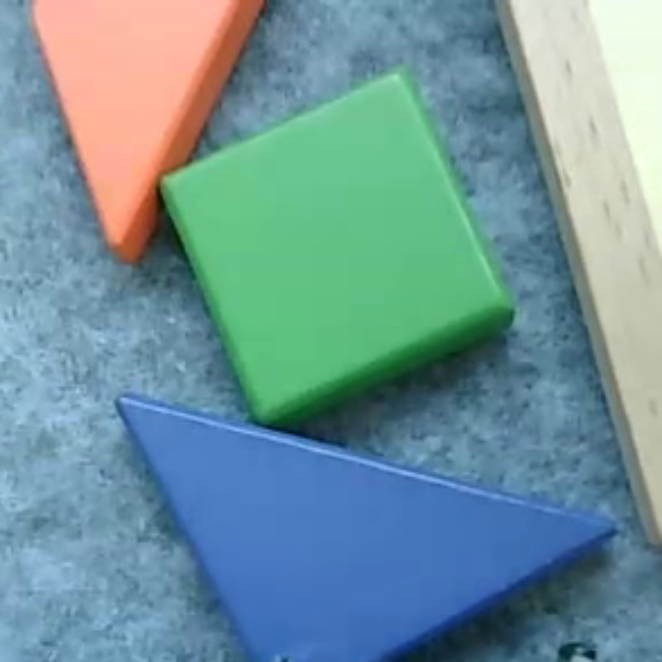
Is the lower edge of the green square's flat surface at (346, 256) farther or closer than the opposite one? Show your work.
Normal (right, down, forward): [-0.09, -0.30, -0.95]
Result: Closer.
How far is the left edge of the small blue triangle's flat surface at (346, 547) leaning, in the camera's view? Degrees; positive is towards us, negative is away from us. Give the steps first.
Normal (right, down, forward): [-0.10, -0.28, -0.95]
Result: -5
